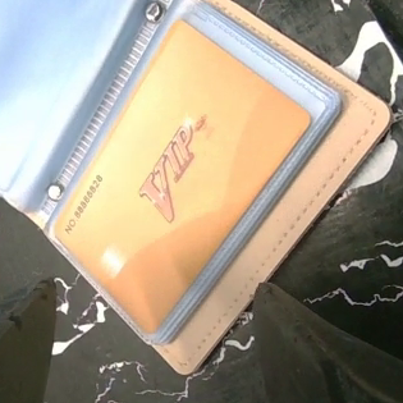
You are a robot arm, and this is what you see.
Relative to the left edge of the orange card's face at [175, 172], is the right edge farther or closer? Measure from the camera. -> Closer.
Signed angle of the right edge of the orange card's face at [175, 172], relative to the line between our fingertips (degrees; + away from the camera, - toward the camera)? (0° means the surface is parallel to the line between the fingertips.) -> -31
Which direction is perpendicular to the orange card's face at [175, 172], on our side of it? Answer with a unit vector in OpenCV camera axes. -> [-0.45, 0.04, -0.89]
